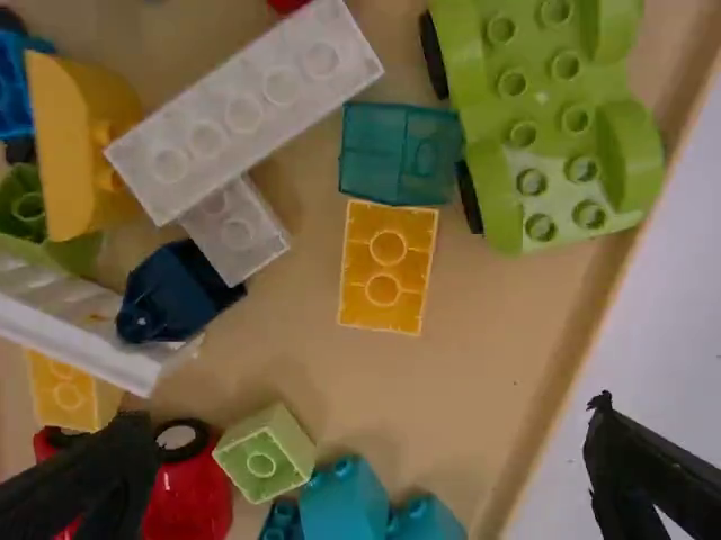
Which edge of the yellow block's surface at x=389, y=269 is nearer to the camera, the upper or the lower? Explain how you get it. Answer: Normal (right, down, forward): x=-0.14, y=0.25, z=-0.96
Result: The upper edge.
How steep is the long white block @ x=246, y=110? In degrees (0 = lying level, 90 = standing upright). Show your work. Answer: Ends: left x=130, y=194; right x=361, y=28
Axis, right to left (right, down, forward): x=-0.84, y=0.52, z=0.16
Up: x=-0.14, y=0.29, z=-0.95
Result: 7 degrees.
